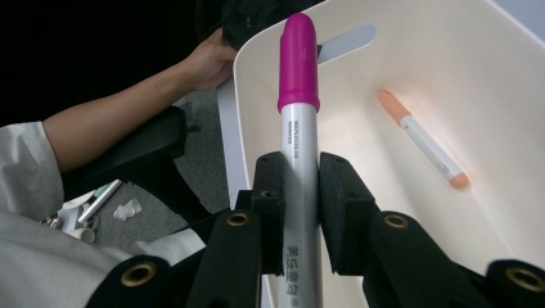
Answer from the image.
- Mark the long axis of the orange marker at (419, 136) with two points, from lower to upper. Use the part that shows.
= (464, 186) and (379, 92)
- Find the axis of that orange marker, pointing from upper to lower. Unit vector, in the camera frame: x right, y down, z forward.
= (0.36, 0.75, -0.56)
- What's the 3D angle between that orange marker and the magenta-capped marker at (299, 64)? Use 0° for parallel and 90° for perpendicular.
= 28°
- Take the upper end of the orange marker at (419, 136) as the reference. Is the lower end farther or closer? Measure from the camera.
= Closer
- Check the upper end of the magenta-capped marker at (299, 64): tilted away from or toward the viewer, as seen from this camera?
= Away
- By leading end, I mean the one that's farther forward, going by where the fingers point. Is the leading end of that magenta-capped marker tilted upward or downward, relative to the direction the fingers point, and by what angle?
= 51° up
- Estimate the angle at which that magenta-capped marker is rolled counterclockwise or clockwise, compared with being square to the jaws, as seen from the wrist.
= 3° CW
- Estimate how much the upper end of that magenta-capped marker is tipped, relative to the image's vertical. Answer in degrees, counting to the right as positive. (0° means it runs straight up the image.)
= 0
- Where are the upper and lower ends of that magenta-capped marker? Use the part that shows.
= (299, 13) and (298, 111)
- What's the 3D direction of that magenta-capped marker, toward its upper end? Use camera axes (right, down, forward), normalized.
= (0.04, -0.93, 0.36)
